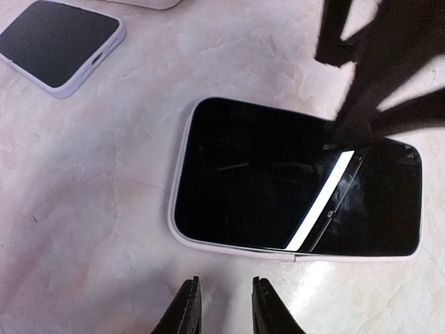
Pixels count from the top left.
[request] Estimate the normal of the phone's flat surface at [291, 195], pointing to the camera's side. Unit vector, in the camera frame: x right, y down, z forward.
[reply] x=0.05, y=-0.28, z=-0.96
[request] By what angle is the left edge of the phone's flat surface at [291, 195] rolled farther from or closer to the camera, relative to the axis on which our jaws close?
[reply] Closer by 4 deg.
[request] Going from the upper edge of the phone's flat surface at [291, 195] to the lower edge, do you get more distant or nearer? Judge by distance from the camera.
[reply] Nearer.
